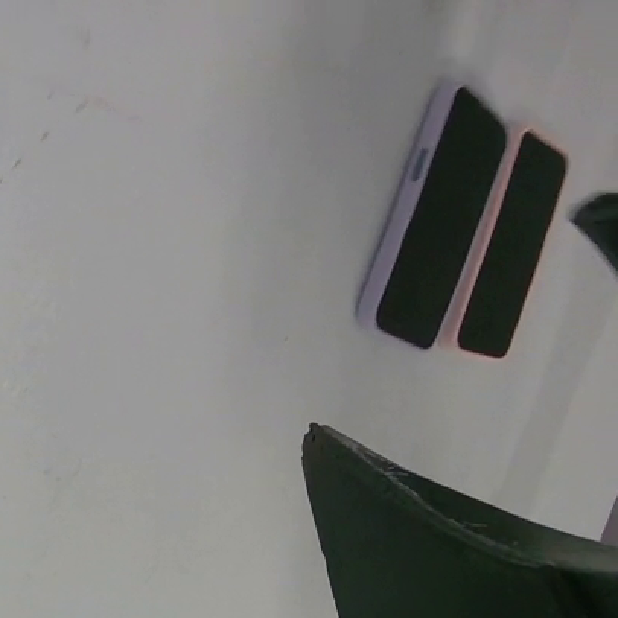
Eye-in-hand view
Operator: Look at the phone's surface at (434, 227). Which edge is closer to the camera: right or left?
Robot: The left edge
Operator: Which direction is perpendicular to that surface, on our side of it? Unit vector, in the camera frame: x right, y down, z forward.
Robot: [0.73, 0.18, -0.66]
